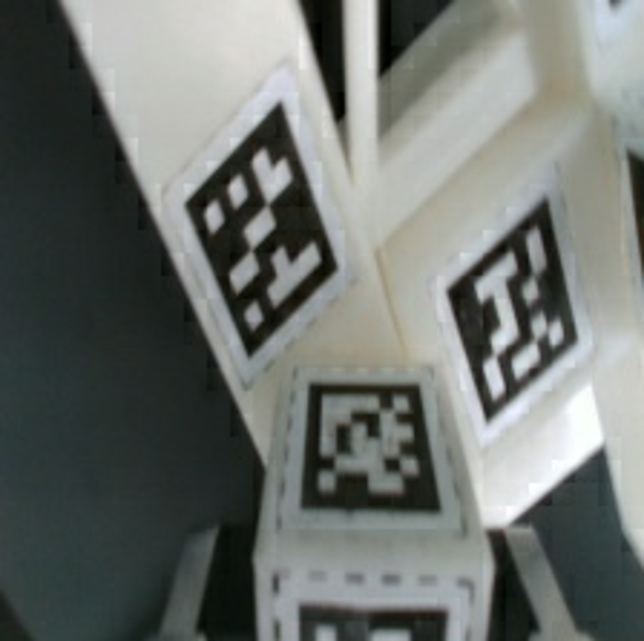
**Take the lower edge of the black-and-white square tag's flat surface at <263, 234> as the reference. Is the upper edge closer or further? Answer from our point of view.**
Closer

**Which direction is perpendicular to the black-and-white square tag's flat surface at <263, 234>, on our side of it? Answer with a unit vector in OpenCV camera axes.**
(0.05, 0.41, -0.91)

